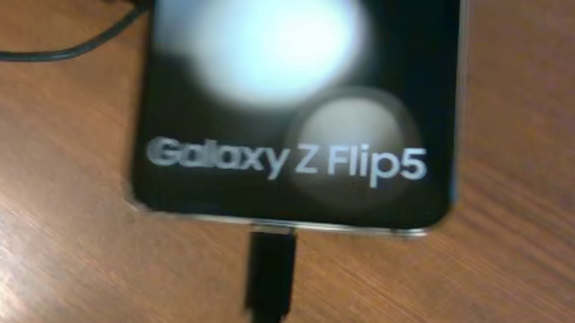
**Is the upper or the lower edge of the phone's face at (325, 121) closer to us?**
Lower

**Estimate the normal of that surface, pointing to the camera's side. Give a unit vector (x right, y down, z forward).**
(0.05, -0.31, -0.95)

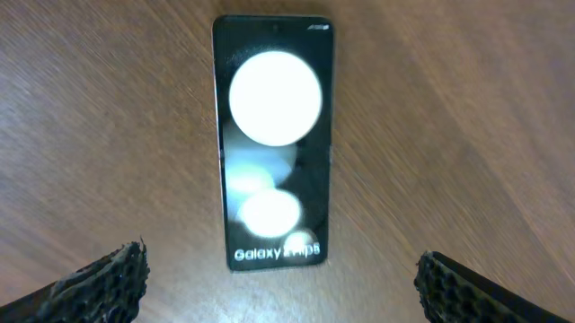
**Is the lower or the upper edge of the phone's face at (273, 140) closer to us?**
Upper

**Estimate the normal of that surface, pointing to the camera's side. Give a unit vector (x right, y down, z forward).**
(0.15, 0.24, -0.96)

